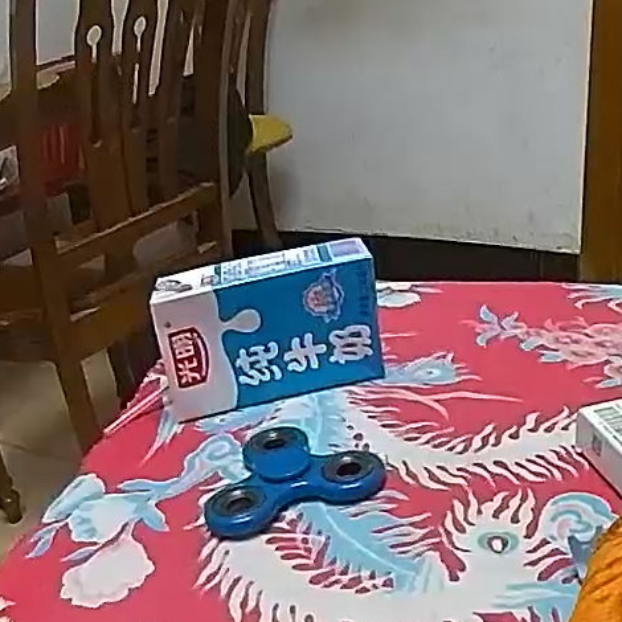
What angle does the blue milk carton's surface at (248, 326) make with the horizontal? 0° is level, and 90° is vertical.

90°.

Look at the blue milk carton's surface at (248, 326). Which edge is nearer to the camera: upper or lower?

Upper.

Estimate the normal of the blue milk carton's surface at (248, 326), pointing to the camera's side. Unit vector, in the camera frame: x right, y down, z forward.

(0.10, 0.33, -0.94)

